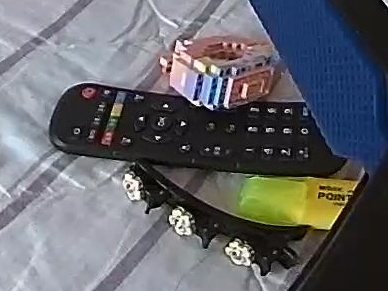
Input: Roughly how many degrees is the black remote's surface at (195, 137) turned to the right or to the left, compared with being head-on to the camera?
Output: To the right by 6°.
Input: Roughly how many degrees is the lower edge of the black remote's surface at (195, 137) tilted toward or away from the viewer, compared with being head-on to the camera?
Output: Toward the viewer by 32°.
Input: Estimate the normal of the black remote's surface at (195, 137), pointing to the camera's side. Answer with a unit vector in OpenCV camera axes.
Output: [0.09, -0.51, -0.85]
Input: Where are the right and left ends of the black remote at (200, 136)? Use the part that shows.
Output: (347, 147) and (54, 109)
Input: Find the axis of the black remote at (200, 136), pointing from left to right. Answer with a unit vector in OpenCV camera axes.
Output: [0.98, 0.20, -0.02]
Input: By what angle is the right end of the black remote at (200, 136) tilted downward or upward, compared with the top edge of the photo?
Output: Downward by 7°.
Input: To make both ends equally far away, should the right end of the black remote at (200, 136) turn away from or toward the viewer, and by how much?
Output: Turn it away from the viewer by 1°.
